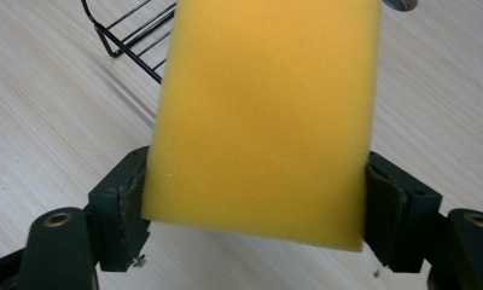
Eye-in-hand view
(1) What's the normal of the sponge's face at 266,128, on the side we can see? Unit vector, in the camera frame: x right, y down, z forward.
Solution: (0.03, -0.06, -1.00)
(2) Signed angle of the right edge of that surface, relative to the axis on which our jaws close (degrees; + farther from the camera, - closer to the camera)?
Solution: -2
